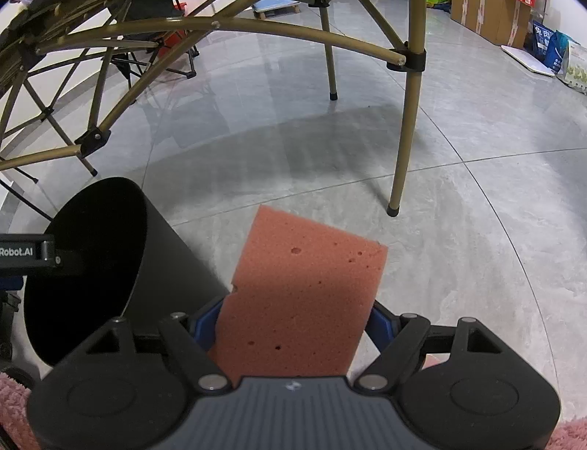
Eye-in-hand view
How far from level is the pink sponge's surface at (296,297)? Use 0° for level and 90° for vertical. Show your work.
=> Normal (right, down, forward): (-0.05, -0.29, -0.96)
Up: (-0.14, -0.53, -0.84)
Result: 17°.
